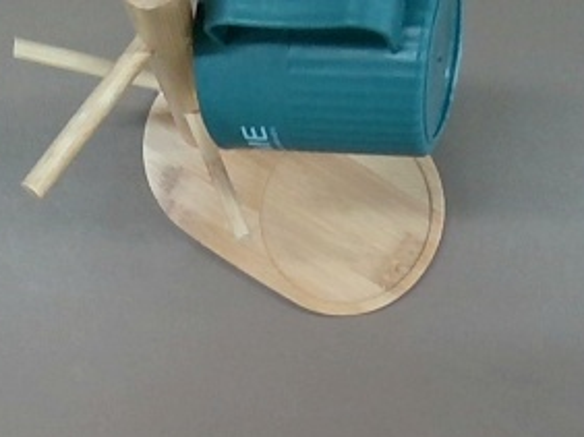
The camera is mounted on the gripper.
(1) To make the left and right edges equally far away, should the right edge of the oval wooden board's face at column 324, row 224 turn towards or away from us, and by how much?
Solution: turn it 5 deg towards us
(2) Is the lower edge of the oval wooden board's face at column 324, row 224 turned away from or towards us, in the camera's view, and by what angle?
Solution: 4 deg towards us
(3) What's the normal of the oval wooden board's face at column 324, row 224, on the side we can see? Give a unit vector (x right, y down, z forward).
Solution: (0.05, -0.08, -1.00)
